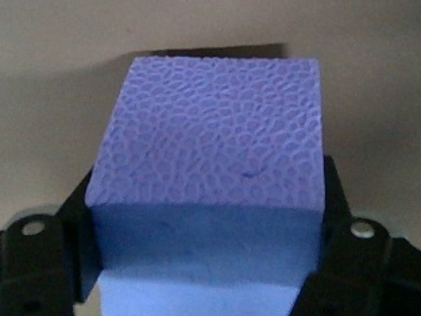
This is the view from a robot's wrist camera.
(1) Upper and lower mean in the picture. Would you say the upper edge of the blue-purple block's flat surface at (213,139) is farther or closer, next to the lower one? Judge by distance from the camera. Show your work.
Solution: Normal (right, down, forward): x=-0.07, y=-0.63, z=-0.77
Result: farther
